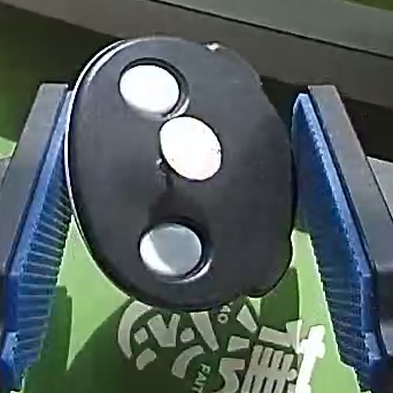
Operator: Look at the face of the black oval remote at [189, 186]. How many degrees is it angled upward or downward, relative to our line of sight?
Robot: 5 deg up
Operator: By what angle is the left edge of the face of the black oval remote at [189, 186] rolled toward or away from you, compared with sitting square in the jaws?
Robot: 11 deg toward
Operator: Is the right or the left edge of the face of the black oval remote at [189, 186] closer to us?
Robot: left
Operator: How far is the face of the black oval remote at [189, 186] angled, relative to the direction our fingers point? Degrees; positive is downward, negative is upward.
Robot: -40
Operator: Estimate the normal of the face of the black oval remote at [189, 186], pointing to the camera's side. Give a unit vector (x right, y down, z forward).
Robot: (0.22, -0.07, -0.97)
